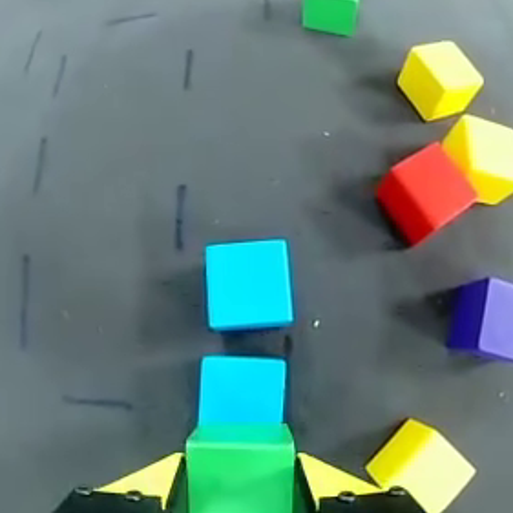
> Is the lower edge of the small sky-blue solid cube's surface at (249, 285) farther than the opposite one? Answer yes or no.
no
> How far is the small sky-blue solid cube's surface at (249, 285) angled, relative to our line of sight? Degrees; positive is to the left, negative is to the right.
3
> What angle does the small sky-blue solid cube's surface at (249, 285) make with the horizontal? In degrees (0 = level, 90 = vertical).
1 degree
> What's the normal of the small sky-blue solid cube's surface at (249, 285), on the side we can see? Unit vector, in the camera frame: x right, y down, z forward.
x=-0.03, y=-0.25, z=-0.97
